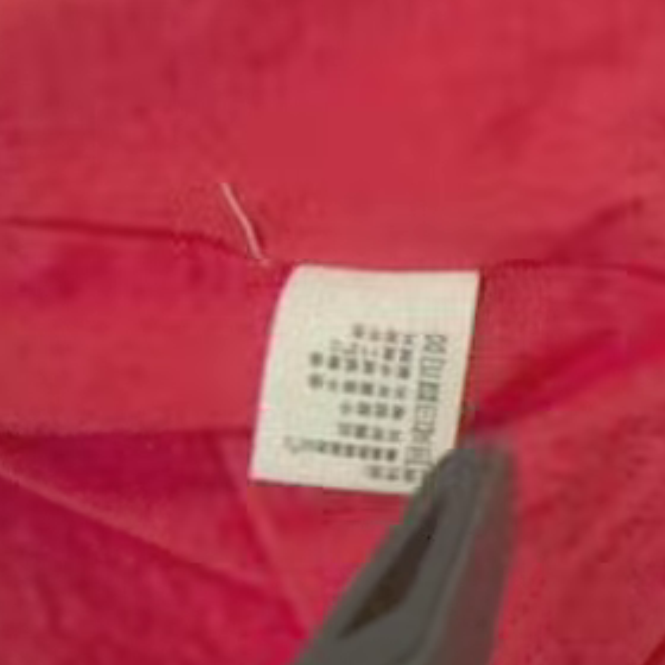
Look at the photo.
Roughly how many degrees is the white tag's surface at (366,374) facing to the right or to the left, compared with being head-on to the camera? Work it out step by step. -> Normal (right, down, forward): (-0.27, -0.28, -0.92)
Result: left by 15 degrees
